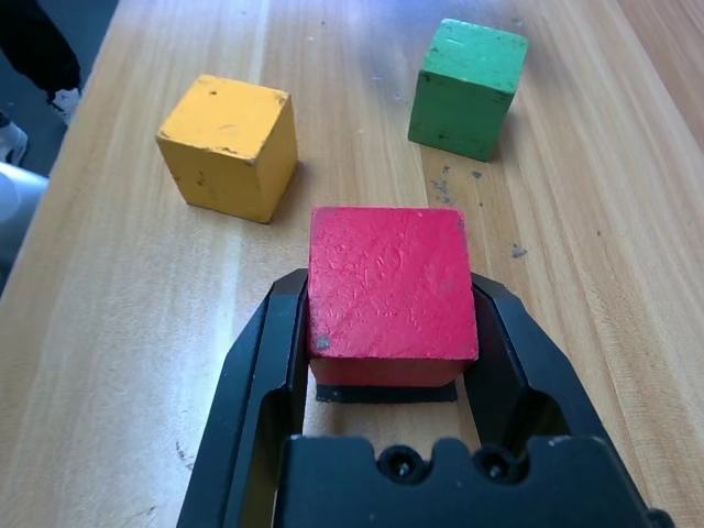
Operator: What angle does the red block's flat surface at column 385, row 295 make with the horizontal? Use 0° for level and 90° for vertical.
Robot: 5 degrees
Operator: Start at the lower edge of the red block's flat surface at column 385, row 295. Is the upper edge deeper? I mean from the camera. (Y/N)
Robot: Y
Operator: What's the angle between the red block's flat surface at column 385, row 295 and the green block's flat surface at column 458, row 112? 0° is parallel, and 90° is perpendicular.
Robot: 80 degrees
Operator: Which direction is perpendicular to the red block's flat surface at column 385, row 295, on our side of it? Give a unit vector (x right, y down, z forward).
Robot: (0.01, -0.43, -0.90)
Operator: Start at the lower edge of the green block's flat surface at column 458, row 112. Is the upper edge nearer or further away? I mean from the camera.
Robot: nearer
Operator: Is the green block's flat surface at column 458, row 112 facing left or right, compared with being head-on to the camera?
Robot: left
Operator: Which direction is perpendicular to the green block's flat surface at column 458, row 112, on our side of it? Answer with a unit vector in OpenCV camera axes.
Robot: (-0.32, 0.77, -0.56)
